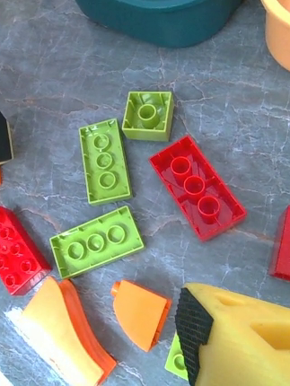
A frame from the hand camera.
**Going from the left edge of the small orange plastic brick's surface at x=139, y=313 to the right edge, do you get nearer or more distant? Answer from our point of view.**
nearer

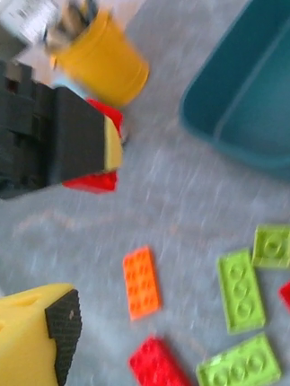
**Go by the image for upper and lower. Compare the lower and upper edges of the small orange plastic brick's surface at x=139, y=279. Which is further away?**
the upper edge

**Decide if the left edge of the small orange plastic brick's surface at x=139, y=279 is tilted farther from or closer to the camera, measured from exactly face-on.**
farther from the camera

